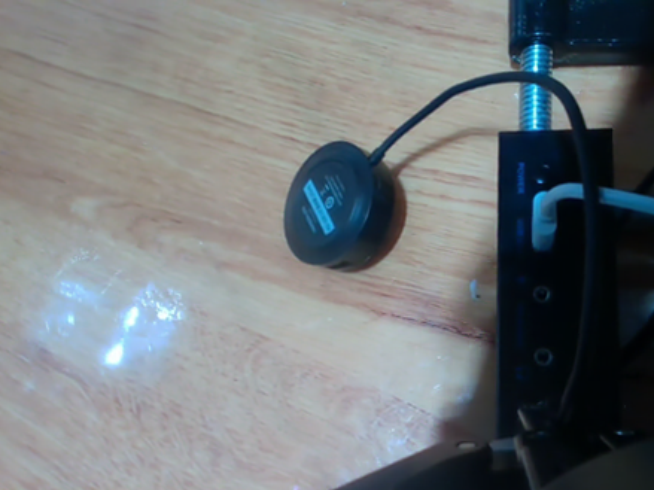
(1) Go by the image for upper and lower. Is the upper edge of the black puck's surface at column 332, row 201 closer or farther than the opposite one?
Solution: farther
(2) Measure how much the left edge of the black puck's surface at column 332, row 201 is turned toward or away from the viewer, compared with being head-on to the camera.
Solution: away by 46 deg
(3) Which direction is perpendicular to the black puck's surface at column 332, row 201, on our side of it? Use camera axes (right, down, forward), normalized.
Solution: [-0.69, -0.28, -0.67]
